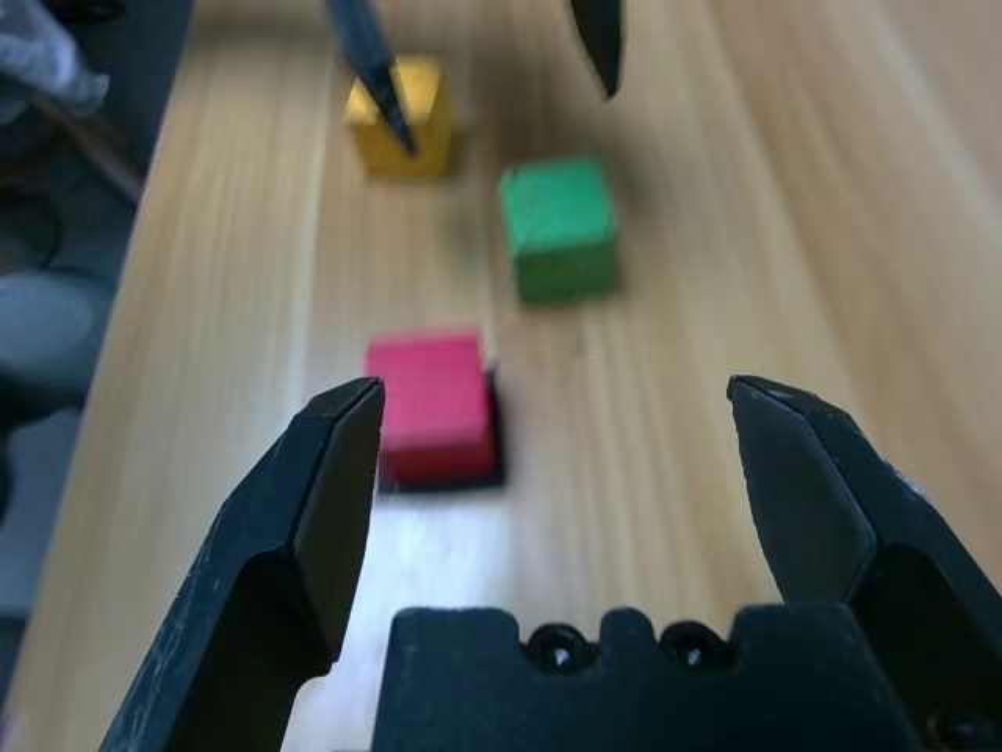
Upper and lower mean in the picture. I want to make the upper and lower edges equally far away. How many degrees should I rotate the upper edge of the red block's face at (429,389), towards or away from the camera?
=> turn it towards the camera by 27°
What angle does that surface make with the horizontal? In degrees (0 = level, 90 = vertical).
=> 2°
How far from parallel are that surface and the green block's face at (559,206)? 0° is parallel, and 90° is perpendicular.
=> 3°
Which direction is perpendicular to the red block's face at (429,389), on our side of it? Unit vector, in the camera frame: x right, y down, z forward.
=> x=-0.01, y=-0.47, z=-0.88
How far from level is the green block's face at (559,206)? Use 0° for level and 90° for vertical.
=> 4°
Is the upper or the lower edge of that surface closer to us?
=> the lower edge
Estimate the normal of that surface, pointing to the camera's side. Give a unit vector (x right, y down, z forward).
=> x=-0.02, y=-0.43, z=-0.90
